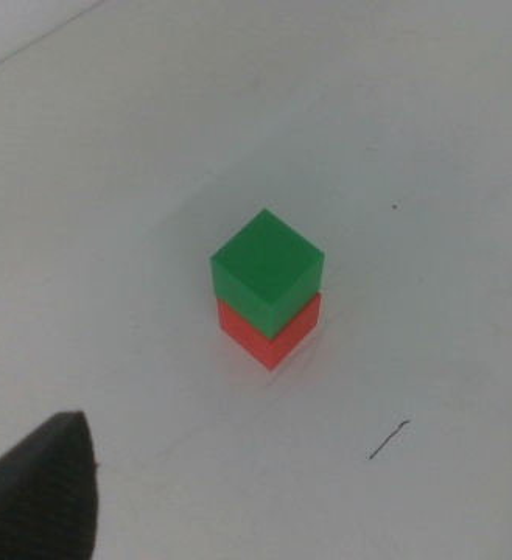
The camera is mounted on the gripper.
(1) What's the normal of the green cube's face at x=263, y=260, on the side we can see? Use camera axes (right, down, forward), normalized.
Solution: (-0.01, -0.42, -0.91)
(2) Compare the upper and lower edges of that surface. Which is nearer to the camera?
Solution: The lower edge
